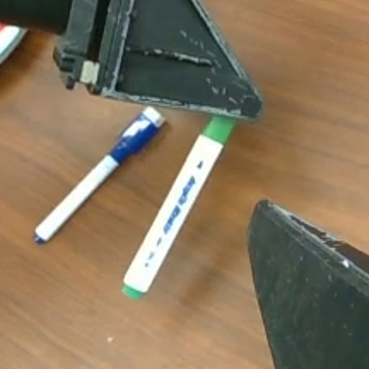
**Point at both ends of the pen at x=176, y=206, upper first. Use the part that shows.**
x=223, y=115 and x=130, y=297

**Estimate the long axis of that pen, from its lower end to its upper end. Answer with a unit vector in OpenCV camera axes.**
x=0.45, y=-0.89, z=-0.04

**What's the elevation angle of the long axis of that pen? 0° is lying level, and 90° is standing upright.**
10 degrees.

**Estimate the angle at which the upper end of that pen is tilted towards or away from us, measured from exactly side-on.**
Towards by 4 degrees.

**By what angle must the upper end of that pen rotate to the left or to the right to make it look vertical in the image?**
Turn it left by 27 degrees.

